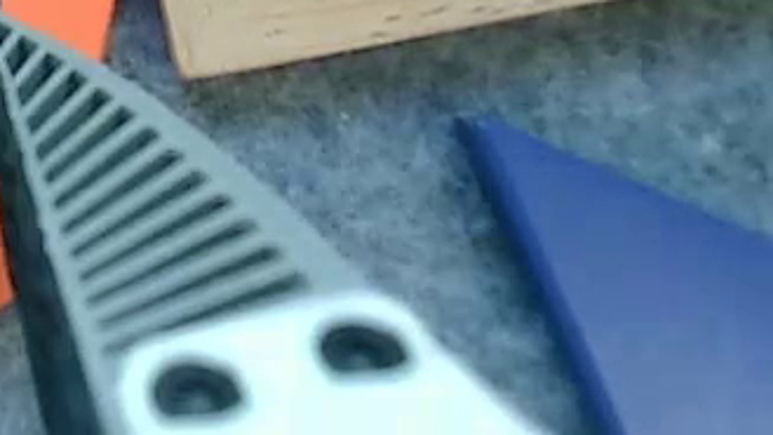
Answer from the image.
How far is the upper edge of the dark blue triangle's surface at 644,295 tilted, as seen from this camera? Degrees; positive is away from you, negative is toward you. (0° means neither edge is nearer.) -7
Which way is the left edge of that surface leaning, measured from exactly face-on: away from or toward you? toward me
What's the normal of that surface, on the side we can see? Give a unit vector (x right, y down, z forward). [0.25, 0.08, -0.97]
